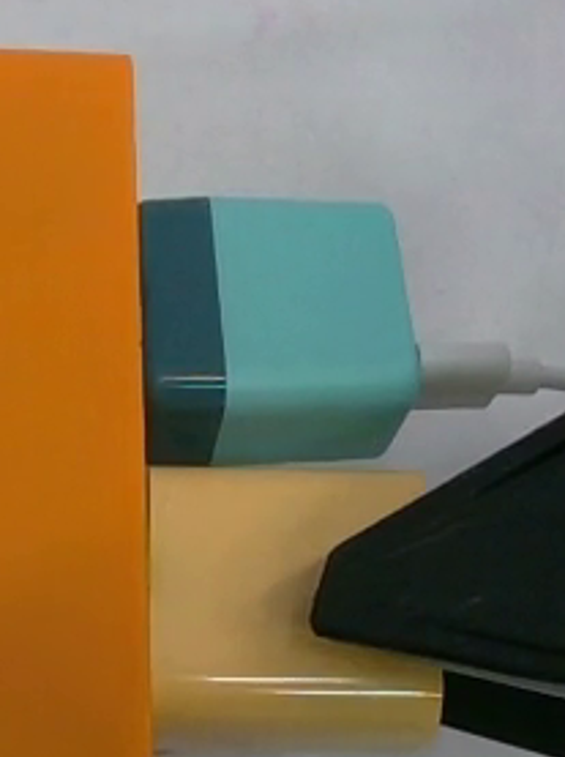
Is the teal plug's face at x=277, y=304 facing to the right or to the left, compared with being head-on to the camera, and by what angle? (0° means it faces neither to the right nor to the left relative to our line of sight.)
right by 17 deg
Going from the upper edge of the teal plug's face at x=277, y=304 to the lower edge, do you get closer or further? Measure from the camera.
closer
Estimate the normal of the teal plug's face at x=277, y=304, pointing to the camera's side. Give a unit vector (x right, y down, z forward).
(0.25, -0.53, -0.81)
